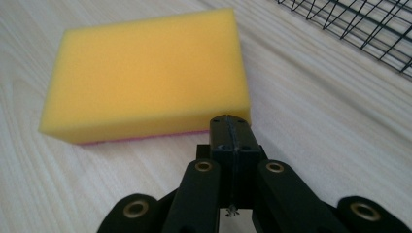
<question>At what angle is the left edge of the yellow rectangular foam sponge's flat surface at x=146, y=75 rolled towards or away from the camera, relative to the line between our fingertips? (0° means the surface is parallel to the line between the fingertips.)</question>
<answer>away by 6 deg</answer>
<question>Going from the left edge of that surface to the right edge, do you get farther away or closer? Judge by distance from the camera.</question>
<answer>closer</answer>
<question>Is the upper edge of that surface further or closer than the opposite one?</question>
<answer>further</answer>
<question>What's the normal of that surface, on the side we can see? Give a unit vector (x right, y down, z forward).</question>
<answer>[-0.09, -0.38, -0.92]</answer>
